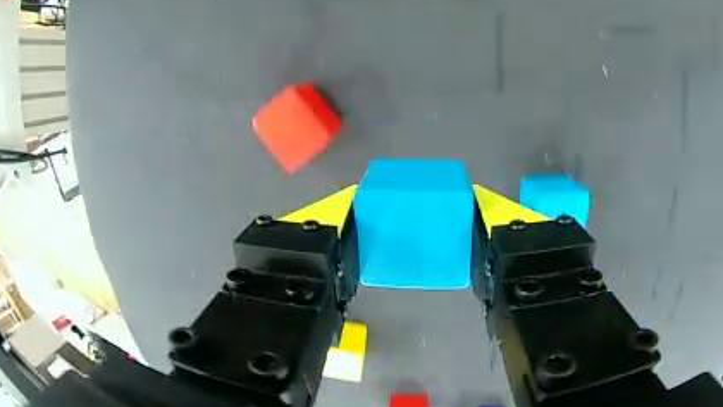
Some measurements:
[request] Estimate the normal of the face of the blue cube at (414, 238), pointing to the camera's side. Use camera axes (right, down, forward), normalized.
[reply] (-0.15, 0.41, -0.90)
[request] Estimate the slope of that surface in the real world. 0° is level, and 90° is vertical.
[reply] 1°.
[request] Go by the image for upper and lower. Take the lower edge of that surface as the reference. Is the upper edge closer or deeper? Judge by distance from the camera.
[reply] Closer.
